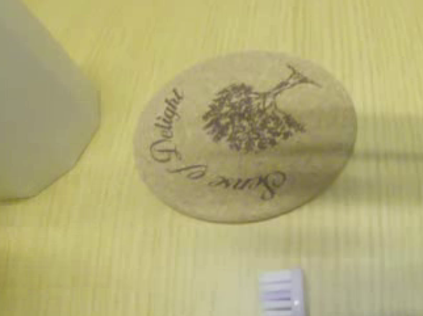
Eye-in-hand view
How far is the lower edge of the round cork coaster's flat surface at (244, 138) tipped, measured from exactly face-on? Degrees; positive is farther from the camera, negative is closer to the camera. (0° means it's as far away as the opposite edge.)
-33

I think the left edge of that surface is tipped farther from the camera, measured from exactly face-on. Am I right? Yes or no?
Yes.

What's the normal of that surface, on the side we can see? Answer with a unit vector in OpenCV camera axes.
(-0.19, -0.49, -0.85)

